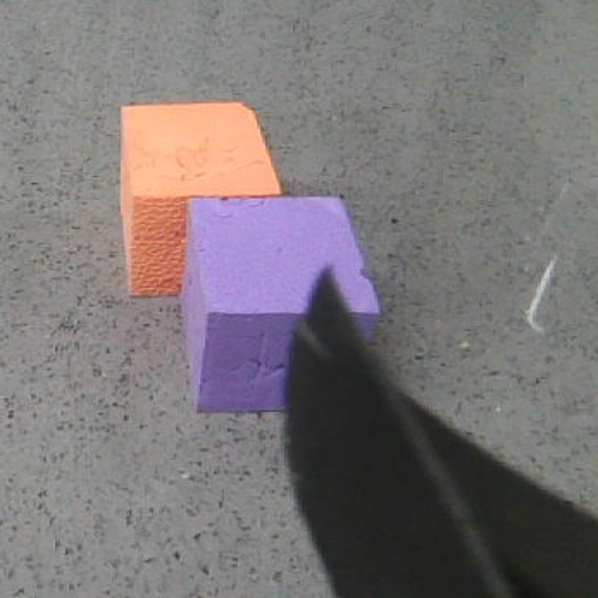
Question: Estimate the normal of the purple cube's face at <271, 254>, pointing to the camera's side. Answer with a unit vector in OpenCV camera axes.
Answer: [0.16, -0.67, -0.73]

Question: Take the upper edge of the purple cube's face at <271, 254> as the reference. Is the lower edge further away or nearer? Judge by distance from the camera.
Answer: Nearer

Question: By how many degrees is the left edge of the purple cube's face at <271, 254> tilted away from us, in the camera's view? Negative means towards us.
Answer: -11

